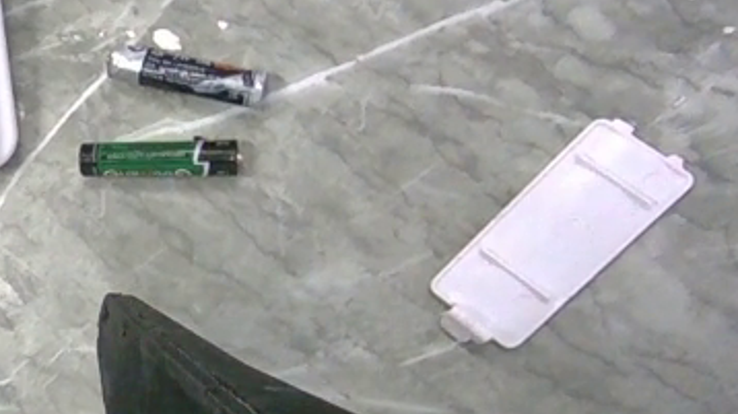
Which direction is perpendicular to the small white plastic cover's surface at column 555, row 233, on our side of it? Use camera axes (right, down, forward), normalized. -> [0.05, -0.01, -1.00]
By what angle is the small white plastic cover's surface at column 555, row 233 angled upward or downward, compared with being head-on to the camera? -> 1° downward
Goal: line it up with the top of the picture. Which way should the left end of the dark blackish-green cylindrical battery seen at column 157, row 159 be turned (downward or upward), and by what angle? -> turn it 1° upward
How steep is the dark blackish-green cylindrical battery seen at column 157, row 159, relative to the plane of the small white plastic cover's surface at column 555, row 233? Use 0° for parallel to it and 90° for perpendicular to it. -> 2°
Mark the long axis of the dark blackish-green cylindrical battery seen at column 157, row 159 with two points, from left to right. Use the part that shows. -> column 79, row 160 and column 240, row 157
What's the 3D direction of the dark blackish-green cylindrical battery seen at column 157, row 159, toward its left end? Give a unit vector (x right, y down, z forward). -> [-1.00, 0.00, -0.02]
